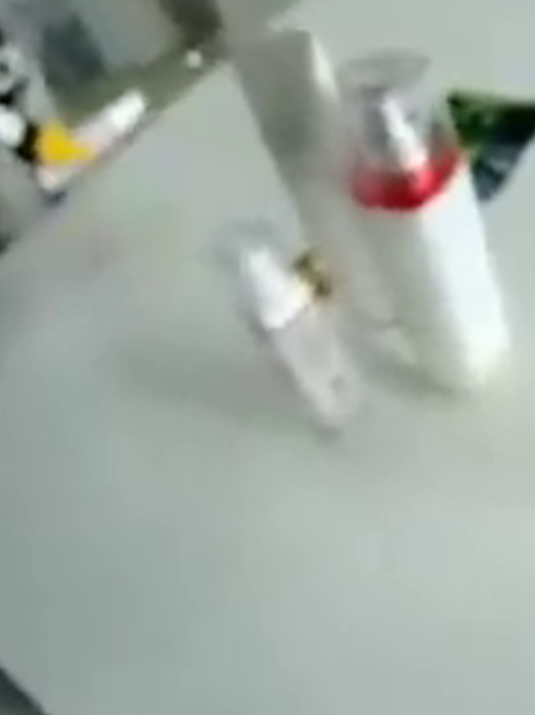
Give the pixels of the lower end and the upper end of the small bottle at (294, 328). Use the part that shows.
(351, 422) and (238, 232)
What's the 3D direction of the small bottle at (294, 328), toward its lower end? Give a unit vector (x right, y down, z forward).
[0.43, 0.68, 0.59]
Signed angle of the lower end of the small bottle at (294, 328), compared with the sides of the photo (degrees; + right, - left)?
31
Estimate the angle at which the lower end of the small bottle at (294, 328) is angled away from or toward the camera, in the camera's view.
36 degrees away from the camera
